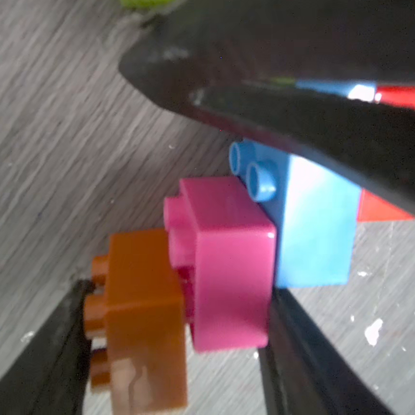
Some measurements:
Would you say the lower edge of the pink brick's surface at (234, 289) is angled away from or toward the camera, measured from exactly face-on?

Away

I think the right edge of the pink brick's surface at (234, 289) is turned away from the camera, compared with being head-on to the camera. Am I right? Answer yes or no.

Yes

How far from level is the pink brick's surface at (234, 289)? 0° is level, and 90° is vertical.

7 deg

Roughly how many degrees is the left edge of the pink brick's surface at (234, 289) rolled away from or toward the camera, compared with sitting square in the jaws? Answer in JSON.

{"direction": "toward", "degrees": 5}

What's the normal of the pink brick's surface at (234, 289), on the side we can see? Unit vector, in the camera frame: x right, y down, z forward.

(0.19, 0.33, -0.92)

